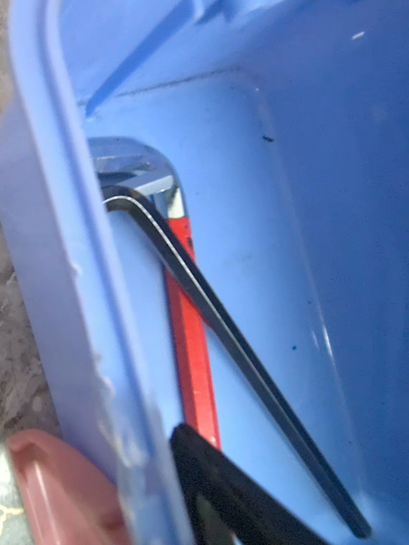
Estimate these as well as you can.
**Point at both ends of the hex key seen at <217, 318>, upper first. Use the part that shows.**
<118, 176> and <368, 537>

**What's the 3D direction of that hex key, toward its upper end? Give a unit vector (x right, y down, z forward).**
(-0.44, -0.71, -0.54)

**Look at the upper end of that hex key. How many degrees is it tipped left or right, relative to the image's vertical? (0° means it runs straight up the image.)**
35° left.

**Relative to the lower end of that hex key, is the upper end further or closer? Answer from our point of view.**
Closer.

